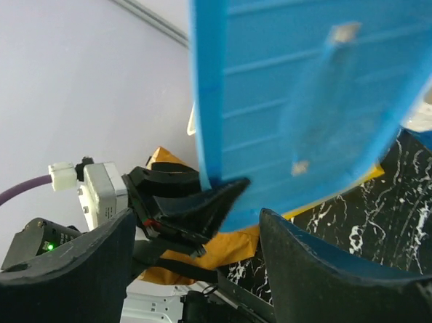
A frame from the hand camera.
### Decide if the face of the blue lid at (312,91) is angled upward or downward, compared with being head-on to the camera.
downward

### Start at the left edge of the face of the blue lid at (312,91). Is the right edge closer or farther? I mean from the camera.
farther

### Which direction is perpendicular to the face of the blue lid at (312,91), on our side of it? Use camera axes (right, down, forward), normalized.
x=0.34, y=0.70, z=-0.63

